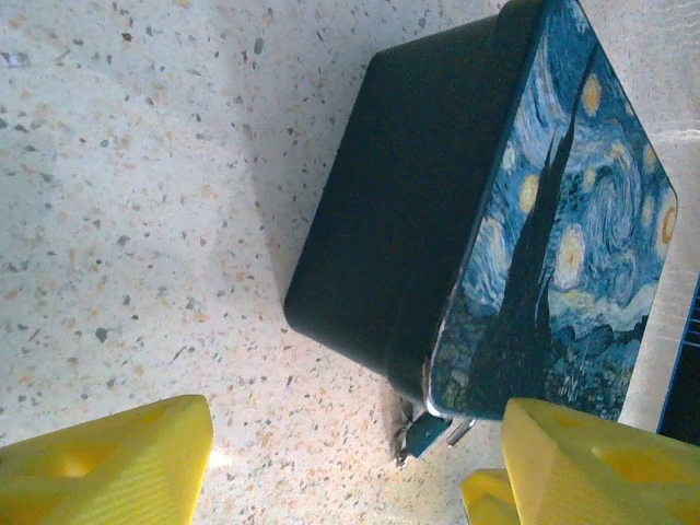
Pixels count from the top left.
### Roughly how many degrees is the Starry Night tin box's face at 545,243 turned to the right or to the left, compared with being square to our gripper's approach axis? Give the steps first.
Normal (right, down, forward): (0.63, 0.16, -0.76)
Fingers: (0.02, -0.46, 0.89)
Result: Right by 41 degrees

